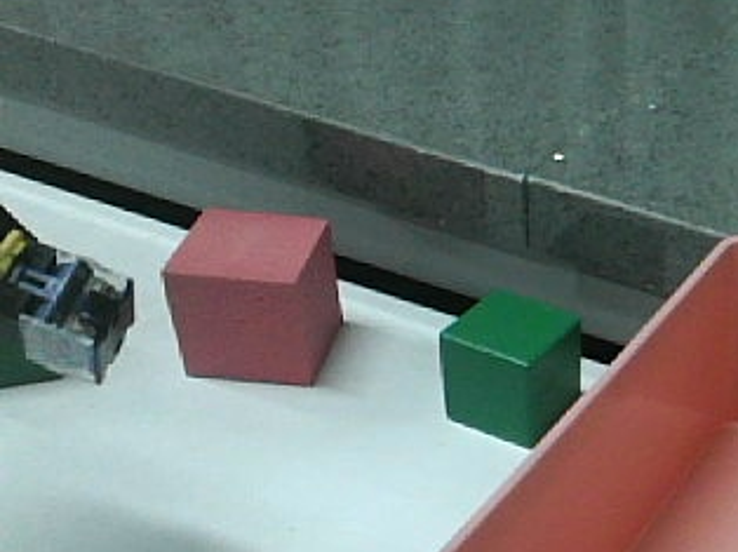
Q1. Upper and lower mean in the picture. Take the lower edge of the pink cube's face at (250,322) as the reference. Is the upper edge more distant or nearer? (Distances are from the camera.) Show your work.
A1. Normal (right, down, forward): (-0.25, 0.51, -0.82)
Result: Nearer.

